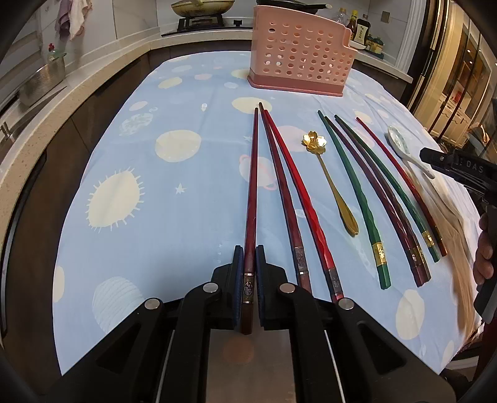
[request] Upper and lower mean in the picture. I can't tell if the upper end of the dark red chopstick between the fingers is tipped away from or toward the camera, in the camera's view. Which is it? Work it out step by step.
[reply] Ends: upper (256,108); lower (245,334)
Axis, lower to upper (right, down, forward): [0.05, -0.82, 0.56]
Result: Away.
